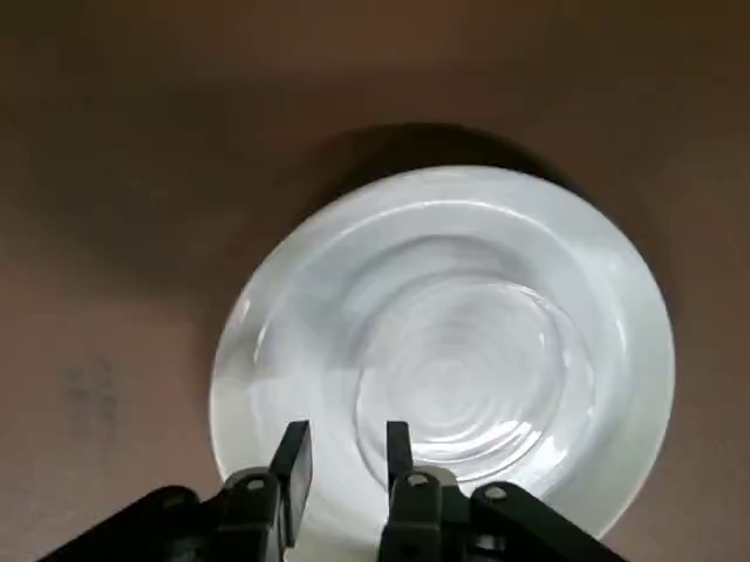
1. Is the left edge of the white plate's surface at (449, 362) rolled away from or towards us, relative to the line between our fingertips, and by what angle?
8° towards us
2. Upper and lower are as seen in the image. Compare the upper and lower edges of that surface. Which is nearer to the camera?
The upper edge
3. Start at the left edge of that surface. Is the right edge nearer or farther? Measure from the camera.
Farther
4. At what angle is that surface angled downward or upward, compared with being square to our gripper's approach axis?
7° downward
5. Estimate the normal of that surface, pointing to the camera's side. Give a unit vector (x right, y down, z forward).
(0.13, 0.22, -0.97)
